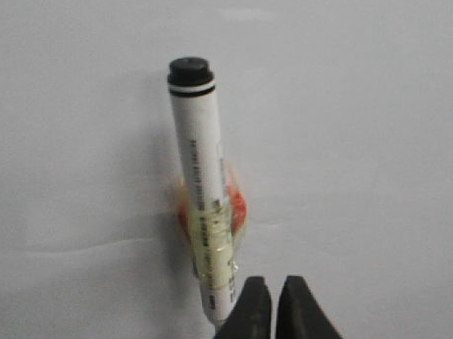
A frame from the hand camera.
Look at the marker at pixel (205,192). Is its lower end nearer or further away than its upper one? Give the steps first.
Ends: lower (222,328); upper (188,57)
Axis, upper to lower (right, down, forward): [0.08, 0.86, 0.50]
Result: further away
